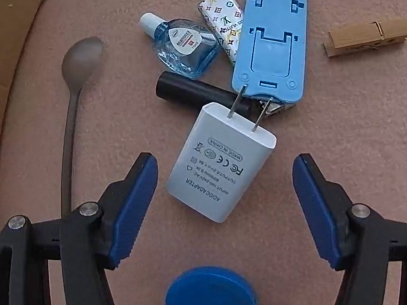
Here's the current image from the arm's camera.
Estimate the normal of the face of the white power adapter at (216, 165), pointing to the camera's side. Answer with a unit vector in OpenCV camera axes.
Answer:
x=-0.32, y=0.30, z=-0.90
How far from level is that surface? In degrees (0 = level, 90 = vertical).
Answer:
21°
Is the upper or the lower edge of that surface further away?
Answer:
The lower edge
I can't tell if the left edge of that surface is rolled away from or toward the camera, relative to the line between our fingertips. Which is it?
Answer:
Away from the camera
